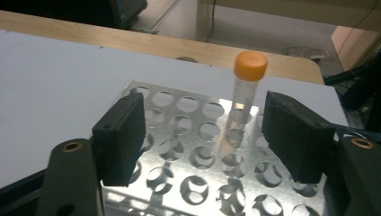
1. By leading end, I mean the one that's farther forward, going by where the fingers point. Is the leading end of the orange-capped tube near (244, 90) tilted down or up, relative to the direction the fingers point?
down
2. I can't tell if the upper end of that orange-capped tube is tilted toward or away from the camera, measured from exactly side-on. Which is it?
toward the camera
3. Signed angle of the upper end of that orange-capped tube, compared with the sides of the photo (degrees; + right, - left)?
13
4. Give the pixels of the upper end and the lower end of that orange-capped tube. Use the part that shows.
(253, 51) and (236, 127)
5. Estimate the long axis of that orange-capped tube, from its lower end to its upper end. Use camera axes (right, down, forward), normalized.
x=-0.03, y=-0.68, z=-0.73
